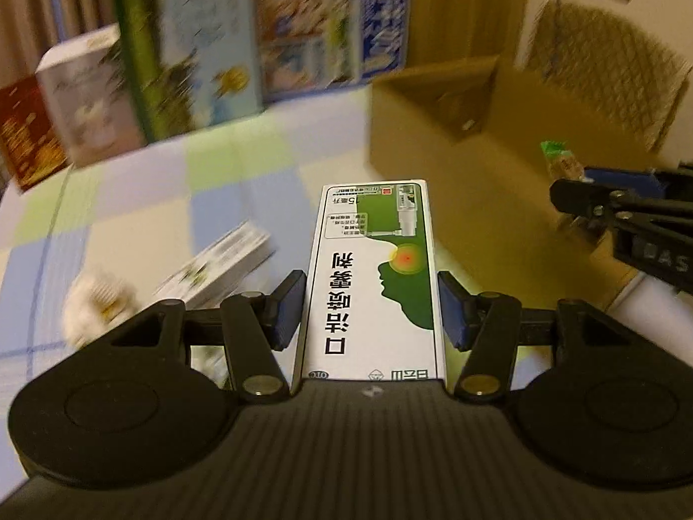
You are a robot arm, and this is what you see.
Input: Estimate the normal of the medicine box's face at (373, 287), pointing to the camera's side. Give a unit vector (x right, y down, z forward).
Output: [-0.11, -0.59, -0.80]
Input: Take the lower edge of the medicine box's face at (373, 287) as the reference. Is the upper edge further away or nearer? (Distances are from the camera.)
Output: Further away
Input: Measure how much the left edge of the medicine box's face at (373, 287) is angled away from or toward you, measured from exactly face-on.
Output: 4 degrees away
